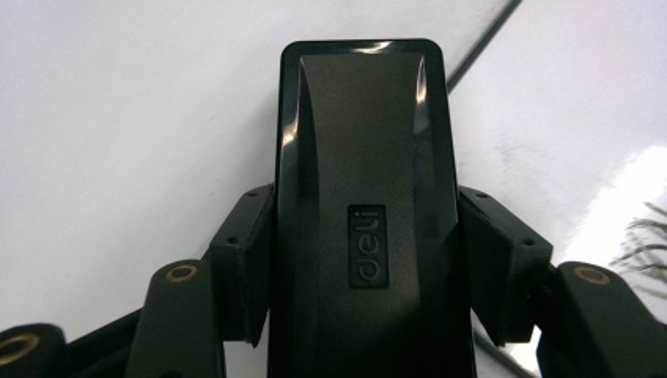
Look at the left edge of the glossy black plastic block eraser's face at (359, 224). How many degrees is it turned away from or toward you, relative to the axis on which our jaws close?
1 degree away from me
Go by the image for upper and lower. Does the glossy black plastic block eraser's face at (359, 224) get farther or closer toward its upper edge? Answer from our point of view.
Farther
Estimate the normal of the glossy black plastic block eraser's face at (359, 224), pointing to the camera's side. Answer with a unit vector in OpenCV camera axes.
(-0.01, -0.29, -0.96)
